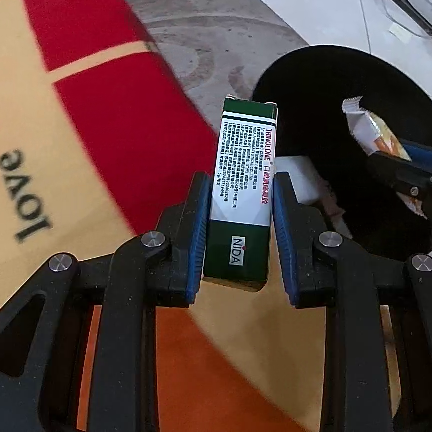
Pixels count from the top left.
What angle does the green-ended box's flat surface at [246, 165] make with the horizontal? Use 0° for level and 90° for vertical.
6 deg.
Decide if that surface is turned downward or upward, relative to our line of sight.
Up.
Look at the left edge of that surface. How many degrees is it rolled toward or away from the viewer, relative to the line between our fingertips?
Toward by 8 deg.
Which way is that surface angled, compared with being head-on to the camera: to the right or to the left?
Right.
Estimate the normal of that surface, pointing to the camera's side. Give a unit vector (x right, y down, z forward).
(0.08, -0.16, -0.98)
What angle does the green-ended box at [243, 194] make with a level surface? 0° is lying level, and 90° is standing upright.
7 deg.
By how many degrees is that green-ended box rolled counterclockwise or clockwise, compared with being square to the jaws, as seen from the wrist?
CW by 7 deg.
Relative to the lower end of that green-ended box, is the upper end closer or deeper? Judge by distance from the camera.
Deeper.
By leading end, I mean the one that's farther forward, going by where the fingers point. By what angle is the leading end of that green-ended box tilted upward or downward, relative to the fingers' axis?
Up by 47 deg.
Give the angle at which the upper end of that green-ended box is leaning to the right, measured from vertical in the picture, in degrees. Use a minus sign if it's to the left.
5
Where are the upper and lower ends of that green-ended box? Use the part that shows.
[251, 98] and [234, 289]
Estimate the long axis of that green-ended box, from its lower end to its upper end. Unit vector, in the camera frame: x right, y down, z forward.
(0.11, -0.99, 0.13)
